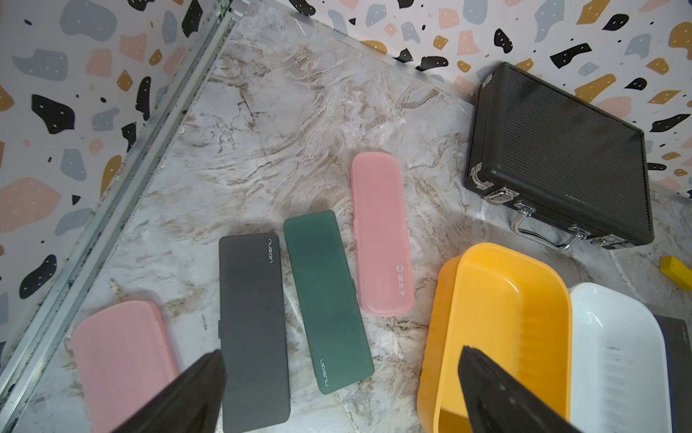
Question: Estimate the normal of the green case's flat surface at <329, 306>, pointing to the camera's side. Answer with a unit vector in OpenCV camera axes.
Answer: [0.24, -0.27, -0.93]

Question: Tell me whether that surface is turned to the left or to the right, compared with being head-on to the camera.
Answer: to the right

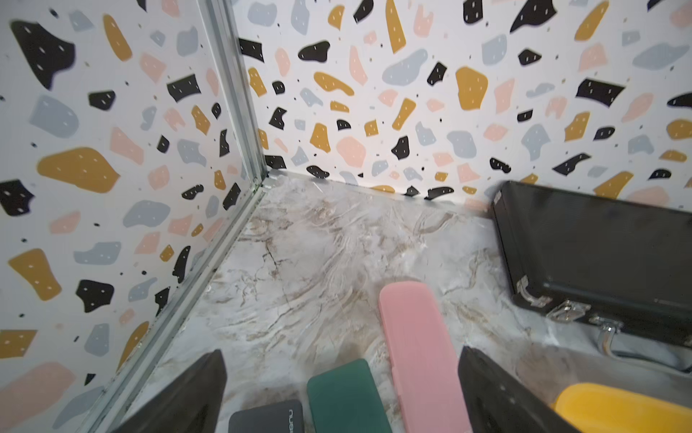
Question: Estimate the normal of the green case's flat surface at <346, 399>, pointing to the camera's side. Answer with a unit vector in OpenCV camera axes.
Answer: [0.09, -0.67, -0.74]

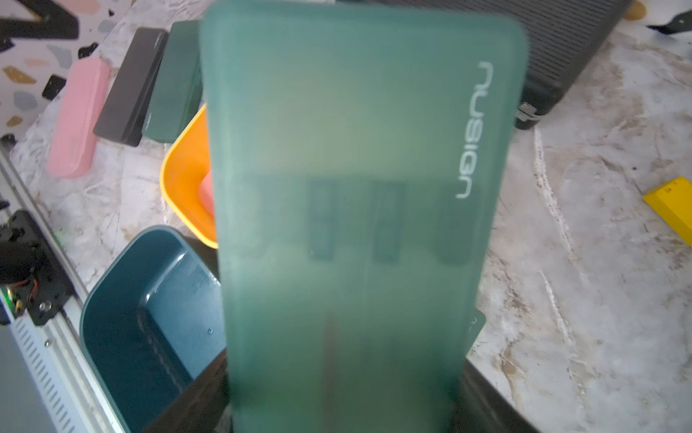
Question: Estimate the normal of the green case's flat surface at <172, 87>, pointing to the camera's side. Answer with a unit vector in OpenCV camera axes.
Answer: [-0.16, -0.21, -0.97]

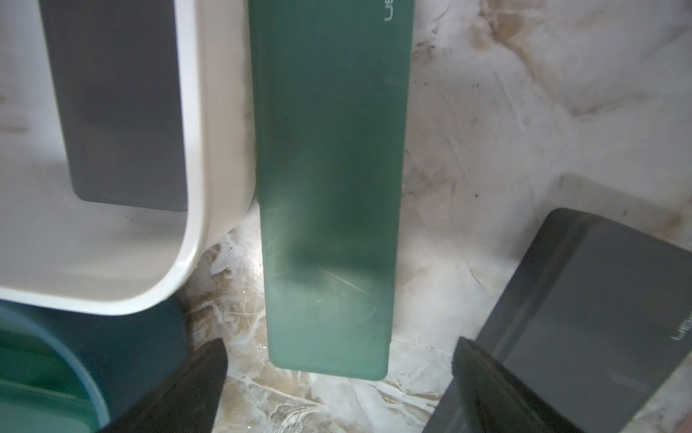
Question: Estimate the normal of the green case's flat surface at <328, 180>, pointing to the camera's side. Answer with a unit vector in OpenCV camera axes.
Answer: [-0.09, 0.25, -0.96]

